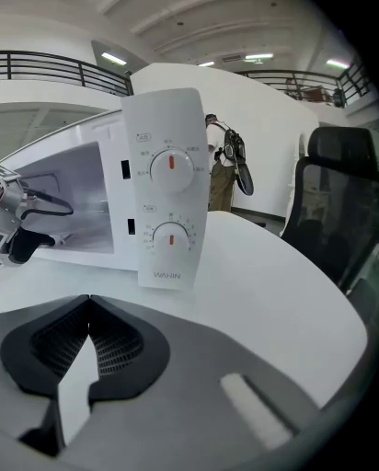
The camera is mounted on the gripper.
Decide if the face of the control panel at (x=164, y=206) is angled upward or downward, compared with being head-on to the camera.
Down.
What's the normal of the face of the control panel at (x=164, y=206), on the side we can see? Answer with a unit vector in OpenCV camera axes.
(0.18, 0.45, -0.87)
